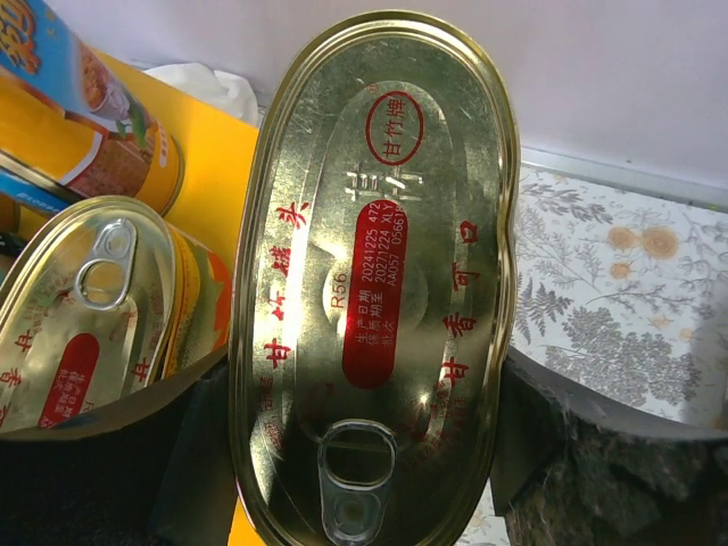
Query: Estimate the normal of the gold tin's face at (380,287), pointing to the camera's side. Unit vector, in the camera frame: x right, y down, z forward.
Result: [-0.02, -0.08, -1.00]
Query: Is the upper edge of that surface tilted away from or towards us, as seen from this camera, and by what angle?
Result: 3 degrees away.
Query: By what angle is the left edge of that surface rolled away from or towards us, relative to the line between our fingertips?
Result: 0 degrees.
